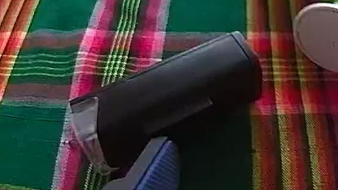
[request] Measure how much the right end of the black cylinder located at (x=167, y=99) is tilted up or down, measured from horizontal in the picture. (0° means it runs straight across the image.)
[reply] Up by 26 degrees
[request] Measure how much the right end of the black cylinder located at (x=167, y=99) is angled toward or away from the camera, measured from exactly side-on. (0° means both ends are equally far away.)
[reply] Away from the camera by 6 degrees
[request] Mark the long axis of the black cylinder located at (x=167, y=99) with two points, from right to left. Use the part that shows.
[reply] (x=257, y=55) and (x=77, y=143)
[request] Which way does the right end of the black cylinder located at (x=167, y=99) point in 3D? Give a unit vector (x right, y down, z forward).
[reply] x=0.89, y=-0.43, z=0.11
